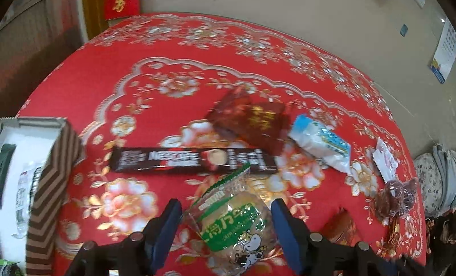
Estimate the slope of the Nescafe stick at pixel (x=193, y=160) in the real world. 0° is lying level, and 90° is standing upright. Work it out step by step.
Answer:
Ends: right (x=277, y=160); left (x=109, y=159)
Axis, left to right (right, down, forward): x=0.97, y=0.03, z=0.24
Up: x=0.18, y=-0.58, z=-0.79
Result: 2°
